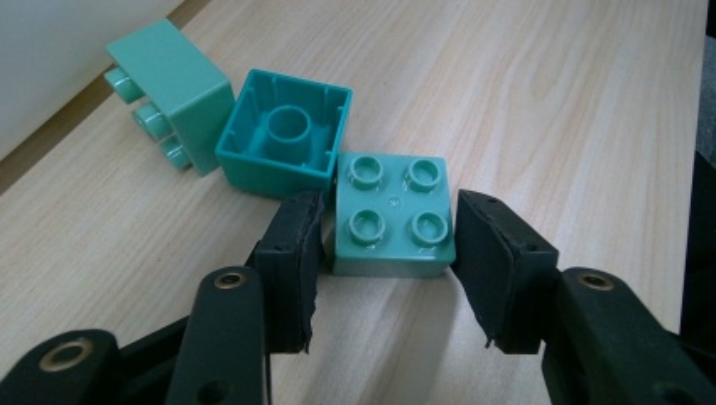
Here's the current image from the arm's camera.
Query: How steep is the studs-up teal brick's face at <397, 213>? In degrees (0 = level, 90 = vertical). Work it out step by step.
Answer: Normal (right, down, forward): (0.15, -0.40, -0.90)
Up: (0.10, -0.43, -0.90)
Result: 3 degrees
